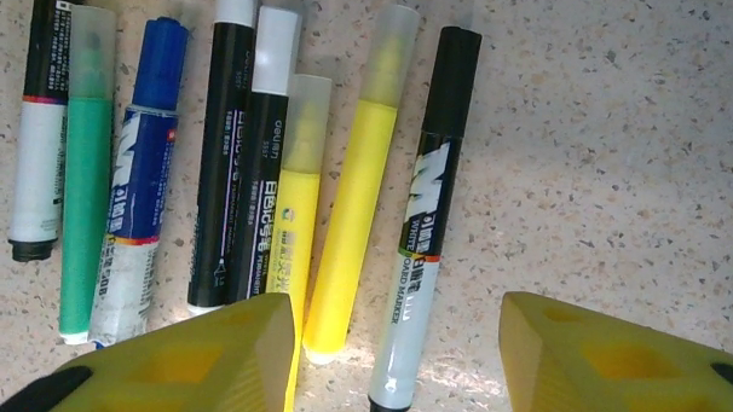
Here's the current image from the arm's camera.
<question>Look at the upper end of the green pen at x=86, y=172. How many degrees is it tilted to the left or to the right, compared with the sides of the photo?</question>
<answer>To the right by 4 deg</answer>
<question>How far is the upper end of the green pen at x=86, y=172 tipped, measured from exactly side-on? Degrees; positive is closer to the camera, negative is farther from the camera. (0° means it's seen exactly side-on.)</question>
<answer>6</answer>
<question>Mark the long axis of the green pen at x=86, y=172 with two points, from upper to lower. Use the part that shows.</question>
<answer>x=99, y=8 and x=74, y=344</answer>
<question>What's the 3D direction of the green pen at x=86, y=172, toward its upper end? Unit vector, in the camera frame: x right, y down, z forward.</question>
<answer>(0.07, -0.99, -0.14)</answer>
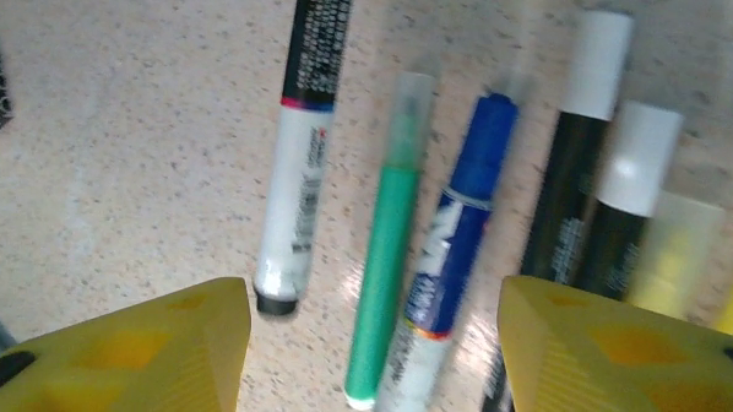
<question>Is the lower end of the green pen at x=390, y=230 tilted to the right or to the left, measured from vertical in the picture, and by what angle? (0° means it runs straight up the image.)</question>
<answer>To the left by 10 deg</answer>
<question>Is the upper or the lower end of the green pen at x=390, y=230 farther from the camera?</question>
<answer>The lower end</answer>
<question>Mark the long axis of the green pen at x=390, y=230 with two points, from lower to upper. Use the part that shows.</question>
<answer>x=357, y=409 and x=418, y=72</answer>
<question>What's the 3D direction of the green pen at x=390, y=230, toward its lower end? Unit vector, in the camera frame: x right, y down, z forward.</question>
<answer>(-0.17, 0.95, 0.26)</answer>
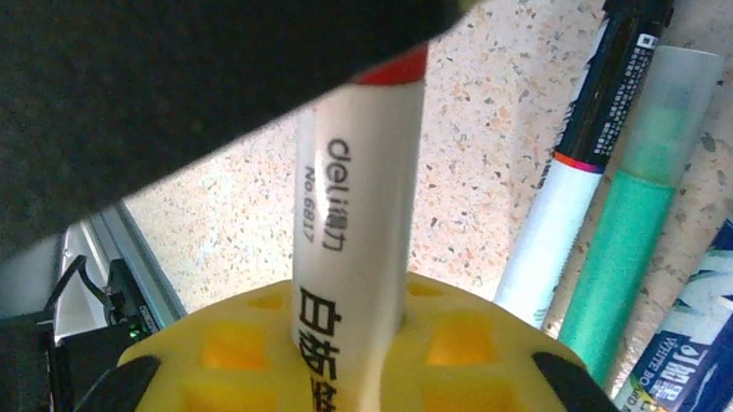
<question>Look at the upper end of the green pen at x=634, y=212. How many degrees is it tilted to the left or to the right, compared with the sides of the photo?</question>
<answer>To the right by 20 deg</answer>
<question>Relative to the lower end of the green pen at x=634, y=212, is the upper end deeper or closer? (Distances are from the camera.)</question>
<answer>Closer</answer>
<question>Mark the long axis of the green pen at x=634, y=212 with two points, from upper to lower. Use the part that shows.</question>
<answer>x=692, y=50 and x=577, y=371</answer>
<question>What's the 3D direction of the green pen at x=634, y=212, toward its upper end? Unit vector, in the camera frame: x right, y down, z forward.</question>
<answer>(0.22, -0.91, -0.36)</answer>
